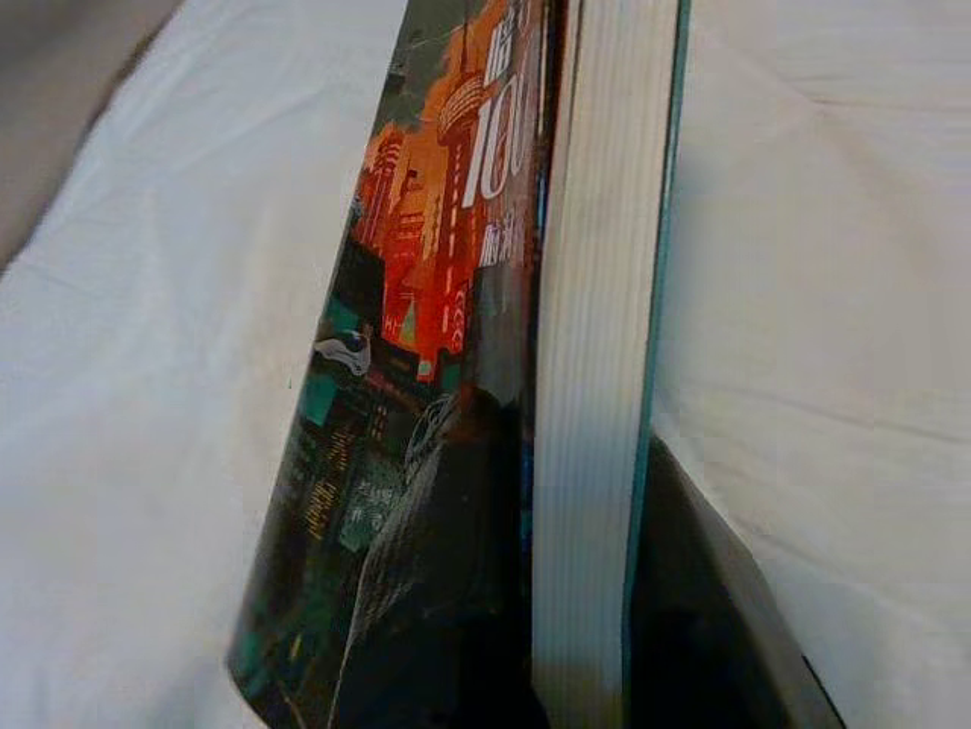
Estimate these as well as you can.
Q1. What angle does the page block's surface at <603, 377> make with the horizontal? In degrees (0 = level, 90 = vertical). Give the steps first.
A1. Normal (right, down, forward): x=0.13, y=-0.03, z=-0.99
Up: x=-0.24, y=-0.43, z=-0.87
Result: 32 degrees

